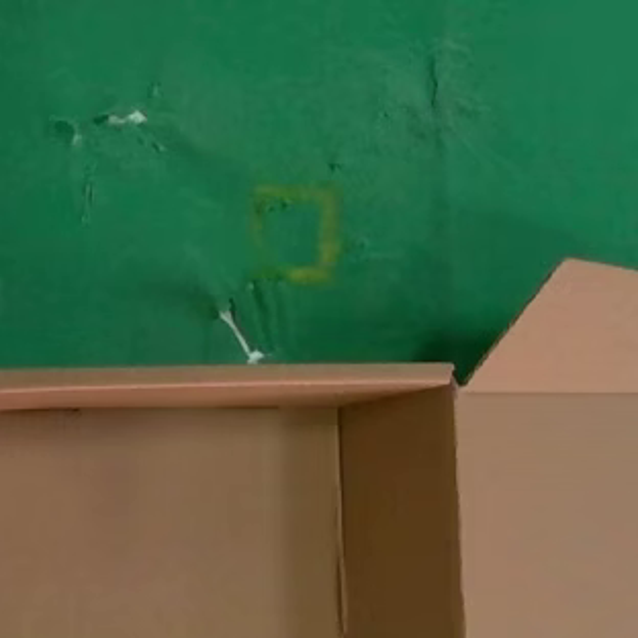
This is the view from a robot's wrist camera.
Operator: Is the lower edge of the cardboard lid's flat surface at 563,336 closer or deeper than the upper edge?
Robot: deeper
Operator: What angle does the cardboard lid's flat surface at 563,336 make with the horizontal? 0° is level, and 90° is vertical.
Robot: 29 deg
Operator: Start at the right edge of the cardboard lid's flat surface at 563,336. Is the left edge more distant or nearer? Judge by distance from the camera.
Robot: nearer
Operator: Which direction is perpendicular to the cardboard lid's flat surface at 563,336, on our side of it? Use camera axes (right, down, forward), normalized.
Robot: (0.69, 0.33, -0.65)
